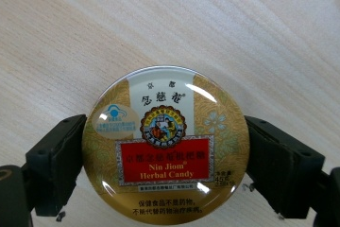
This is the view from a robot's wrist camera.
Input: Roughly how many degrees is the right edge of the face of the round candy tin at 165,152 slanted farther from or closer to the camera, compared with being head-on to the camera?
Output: 5° farther
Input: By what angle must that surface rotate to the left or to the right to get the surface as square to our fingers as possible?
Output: turn it 2° right
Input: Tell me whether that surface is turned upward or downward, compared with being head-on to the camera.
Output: down
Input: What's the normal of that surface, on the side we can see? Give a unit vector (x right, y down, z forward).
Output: (0.10, 0.20, -0.97)
